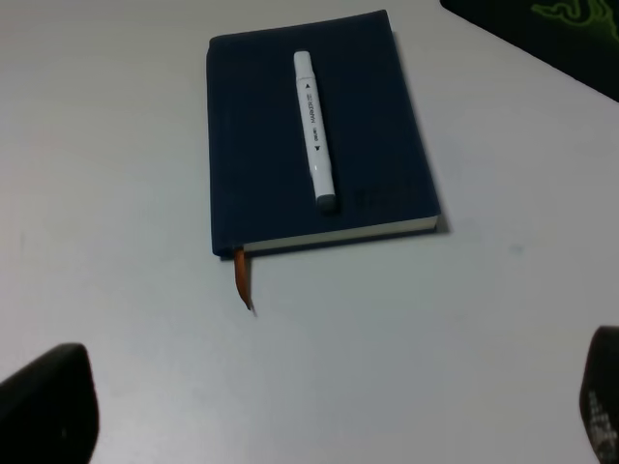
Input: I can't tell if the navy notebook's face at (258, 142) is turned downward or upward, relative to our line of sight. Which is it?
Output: upward
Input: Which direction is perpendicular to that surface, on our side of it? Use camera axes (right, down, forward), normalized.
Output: (-0.08, -0.54, -0.84)
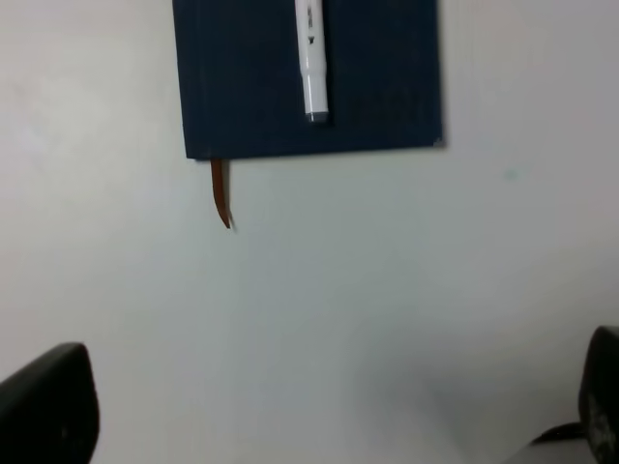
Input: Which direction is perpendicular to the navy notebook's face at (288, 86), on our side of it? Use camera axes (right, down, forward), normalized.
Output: (0.01, 0.05, -1.00)
